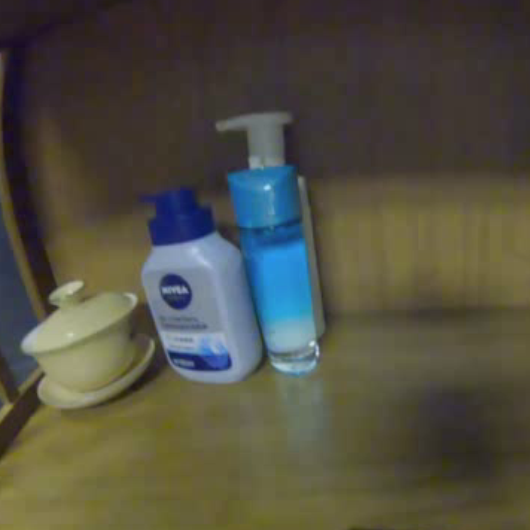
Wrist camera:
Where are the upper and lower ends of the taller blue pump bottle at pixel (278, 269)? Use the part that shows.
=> (264, 166) and (298, 374)
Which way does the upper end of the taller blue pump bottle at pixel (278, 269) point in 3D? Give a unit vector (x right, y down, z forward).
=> [-0.17, -0.93, -0.32]
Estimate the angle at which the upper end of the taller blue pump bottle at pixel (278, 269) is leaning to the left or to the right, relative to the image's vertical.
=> 9 degrees left
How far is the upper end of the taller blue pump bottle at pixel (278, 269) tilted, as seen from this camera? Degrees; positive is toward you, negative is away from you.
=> 21
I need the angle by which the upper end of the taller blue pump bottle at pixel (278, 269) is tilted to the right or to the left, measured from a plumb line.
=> 0 degrees
